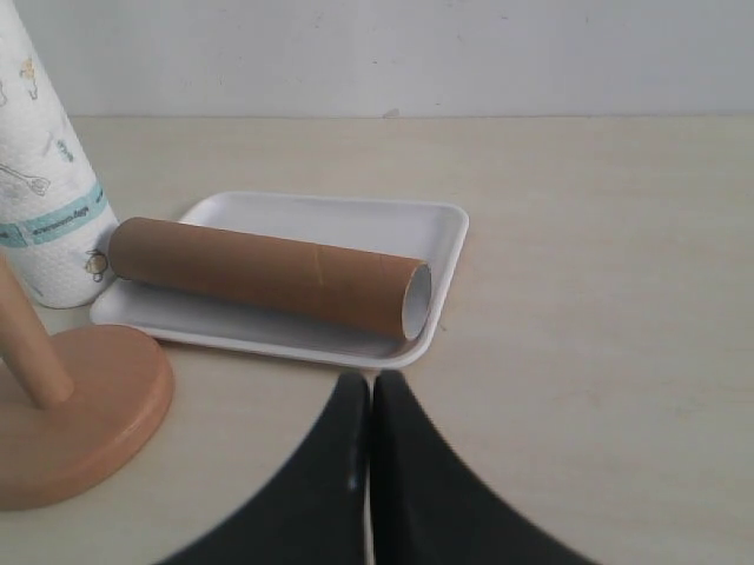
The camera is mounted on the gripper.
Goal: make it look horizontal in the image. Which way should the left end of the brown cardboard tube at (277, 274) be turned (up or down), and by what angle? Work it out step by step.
Ends: left (110, 238); right (429, 307)
Result: Turn it down by 12°.
